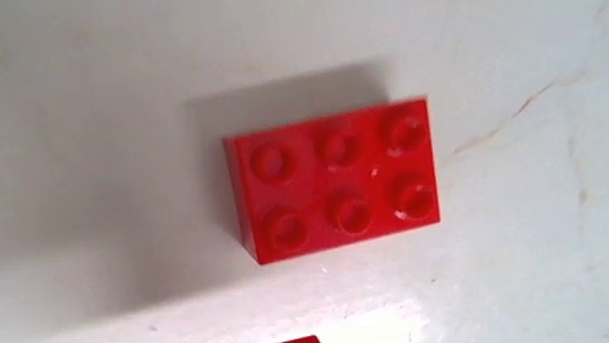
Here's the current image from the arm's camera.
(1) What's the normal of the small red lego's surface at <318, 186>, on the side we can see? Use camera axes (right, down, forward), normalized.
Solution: (0.29, 0.05, -0.96)
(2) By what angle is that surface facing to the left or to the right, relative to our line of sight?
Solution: 18 deg right.
